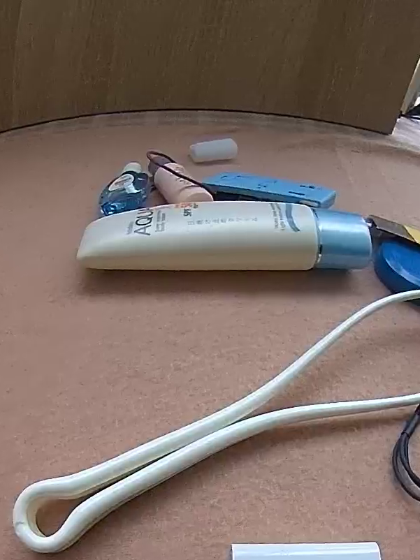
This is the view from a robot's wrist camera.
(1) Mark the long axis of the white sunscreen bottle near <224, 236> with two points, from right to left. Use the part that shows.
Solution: <372, 244> and <77, 247>
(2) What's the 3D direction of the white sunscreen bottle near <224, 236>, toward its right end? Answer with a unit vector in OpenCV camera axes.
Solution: (1.00, -0.01, 0.05)
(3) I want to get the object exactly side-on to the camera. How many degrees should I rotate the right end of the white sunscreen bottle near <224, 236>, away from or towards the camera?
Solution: turn it 5 deg towards the camera
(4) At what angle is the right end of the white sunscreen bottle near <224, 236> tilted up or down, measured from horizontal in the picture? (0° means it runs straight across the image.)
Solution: 1 deg up
